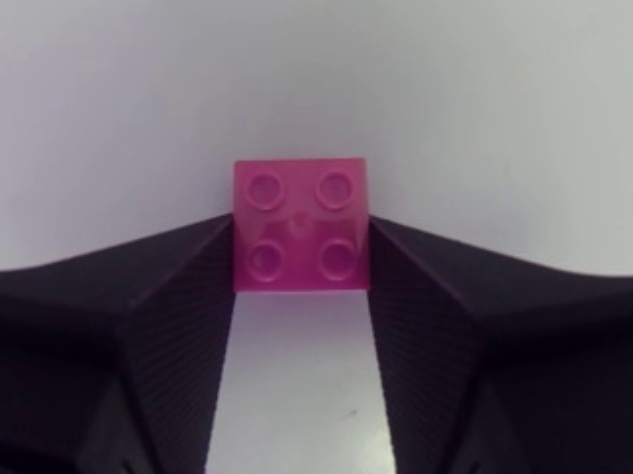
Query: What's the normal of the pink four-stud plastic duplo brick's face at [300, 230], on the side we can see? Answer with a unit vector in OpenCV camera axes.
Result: (-0.01, -0.02, -1.00)
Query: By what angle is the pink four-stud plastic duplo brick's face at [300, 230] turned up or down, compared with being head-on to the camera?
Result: up by 2°
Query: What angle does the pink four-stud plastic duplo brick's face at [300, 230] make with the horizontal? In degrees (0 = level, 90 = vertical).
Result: 1°
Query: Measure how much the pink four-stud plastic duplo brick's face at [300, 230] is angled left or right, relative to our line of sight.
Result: left by 3°
